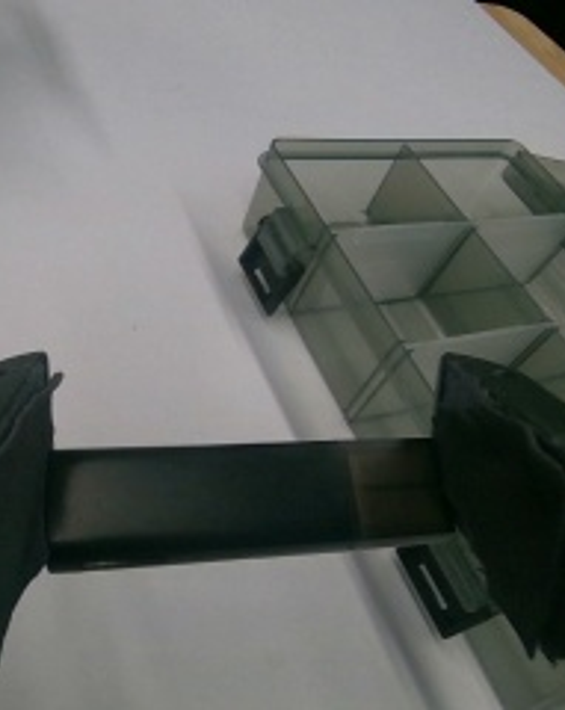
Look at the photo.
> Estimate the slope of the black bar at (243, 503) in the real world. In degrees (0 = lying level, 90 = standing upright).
11 degrees
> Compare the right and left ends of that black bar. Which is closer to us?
left
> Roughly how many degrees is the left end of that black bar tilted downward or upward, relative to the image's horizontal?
4 degrees down
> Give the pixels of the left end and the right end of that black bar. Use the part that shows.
(47, 515) and (447, 489)
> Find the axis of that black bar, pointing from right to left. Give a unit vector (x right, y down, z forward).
(-0.97, 0.04, -0.24)
